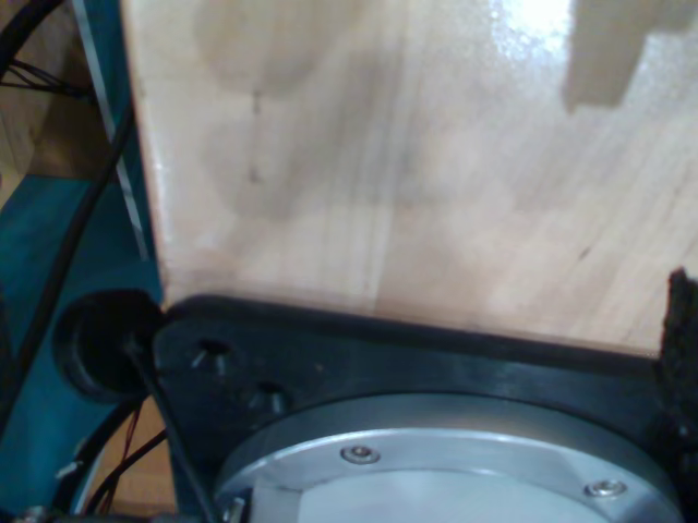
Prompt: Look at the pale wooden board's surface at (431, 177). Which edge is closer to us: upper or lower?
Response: upper

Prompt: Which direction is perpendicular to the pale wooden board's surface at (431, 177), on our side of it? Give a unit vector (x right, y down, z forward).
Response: x=-0.09, y=0.68, z=-0.73

